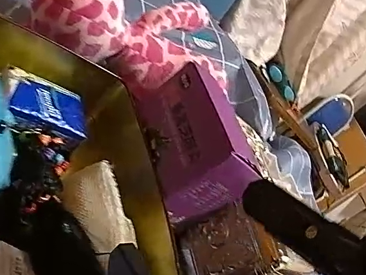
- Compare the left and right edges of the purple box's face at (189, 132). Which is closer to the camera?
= The right edge.
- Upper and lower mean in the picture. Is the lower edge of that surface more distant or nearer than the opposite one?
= Nearer.
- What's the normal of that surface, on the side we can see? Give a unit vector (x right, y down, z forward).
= [-0.56, -0.38, -0.74]
